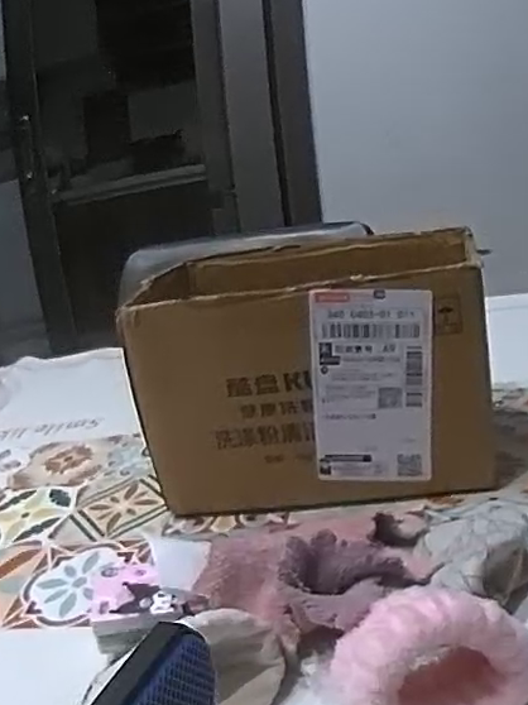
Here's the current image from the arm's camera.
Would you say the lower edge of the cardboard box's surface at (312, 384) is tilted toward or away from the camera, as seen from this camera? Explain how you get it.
Normal (right, down, forward): x=-0.20, y=0.33, z=-0.92
Result: Away.
